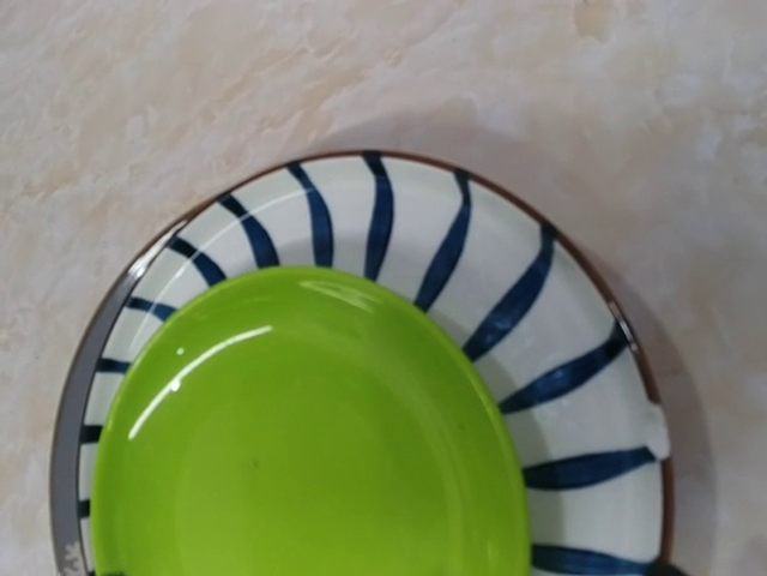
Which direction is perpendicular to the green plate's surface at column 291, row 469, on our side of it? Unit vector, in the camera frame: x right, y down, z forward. [-0.39, -0.19, -0.90]
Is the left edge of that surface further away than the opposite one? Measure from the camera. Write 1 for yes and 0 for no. 1
